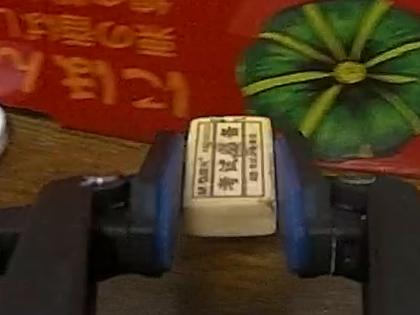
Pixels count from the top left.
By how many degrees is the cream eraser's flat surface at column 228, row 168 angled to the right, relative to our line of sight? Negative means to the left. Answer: -5
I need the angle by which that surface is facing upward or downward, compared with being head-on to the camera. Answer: 46 degrees upward
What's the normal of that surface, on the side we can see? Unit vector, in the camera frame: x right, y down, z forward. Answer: (-0.07, -0.73, -0.68)
